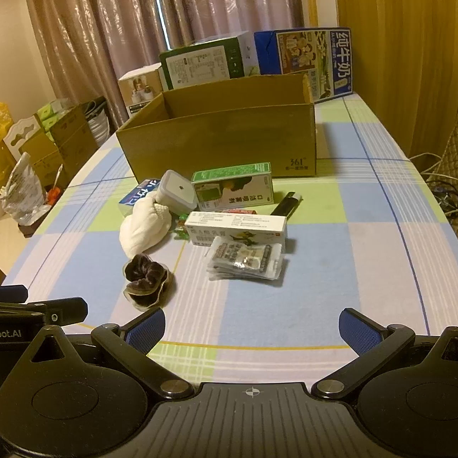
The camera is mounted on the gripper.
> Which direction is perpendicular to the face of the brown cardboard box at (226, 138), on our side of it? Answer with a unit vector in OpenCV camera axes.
(-0.17, 0.72, -0.67)
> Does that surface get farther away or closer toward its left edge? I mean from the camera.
farther away
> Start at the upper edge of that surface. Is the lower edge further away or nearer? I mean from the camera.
further away
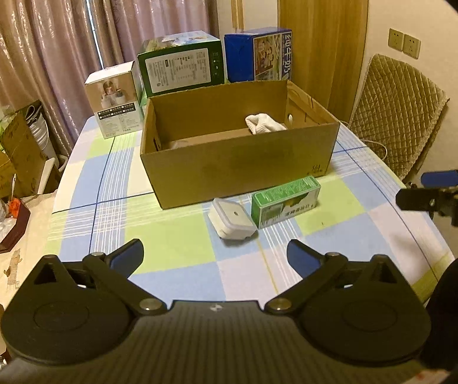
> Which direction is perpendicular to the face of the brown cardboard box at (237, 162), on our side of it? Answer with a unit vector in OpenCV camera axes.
(0.24, 0.73, -0.64)
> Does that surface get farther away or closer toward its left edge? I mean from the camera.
closer
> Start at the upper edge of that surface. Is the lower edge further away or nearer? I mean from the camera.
further away
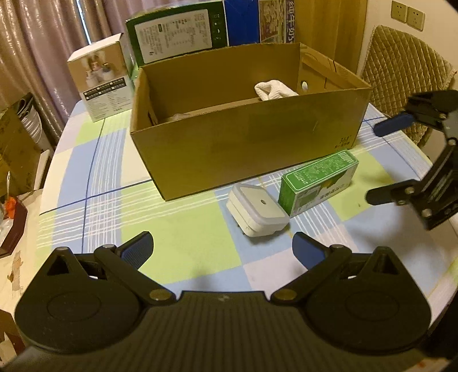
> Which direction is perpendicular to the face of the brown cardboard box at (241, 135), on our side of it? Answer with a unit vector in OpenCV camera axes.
(0.29, 0.76, -0.58)
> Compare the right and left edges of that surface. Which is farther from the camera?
the right edge
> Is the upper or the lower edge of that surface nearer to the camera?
the upper edge
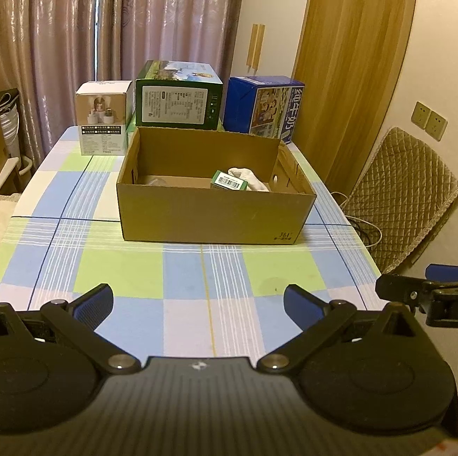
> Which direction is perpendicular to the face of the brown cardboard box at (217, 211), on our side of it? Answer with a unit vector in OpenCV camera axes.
(0.13, 0.72, -0.68)
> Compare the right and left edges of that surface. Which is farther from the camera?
the right edge
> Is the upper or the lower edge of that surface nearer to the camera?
the upper edge
